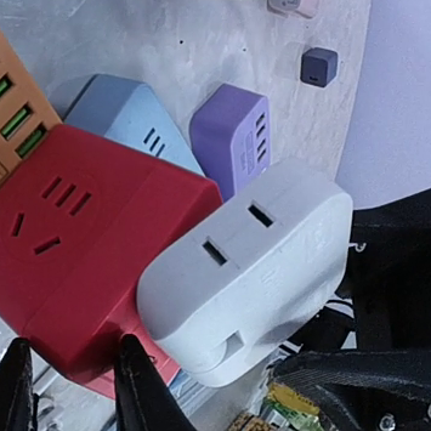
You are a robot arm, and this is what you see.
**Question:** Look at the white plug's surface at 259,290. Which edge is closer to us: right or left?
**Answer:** Left

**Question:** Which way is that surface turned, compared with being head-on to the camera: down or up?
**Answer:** Down

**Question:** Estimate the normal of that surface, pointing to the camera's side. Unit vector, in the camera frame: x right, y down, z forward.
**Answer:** [0.55, 0.54, -0.64]

